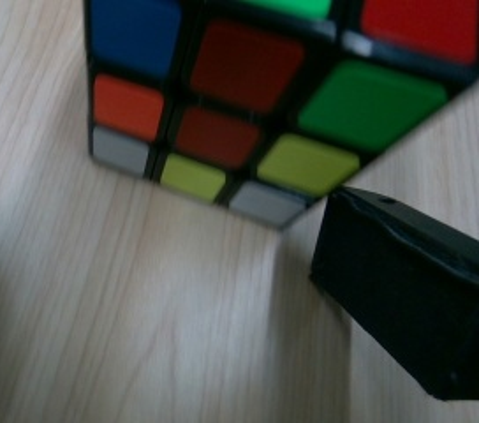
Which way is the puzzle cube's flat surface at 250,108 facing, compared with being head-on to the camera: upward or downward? downward
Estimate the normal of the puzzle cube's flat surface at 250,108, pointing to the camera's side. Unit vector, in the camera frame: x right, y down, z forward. x=-0.21, y=0.85, z=-0.49
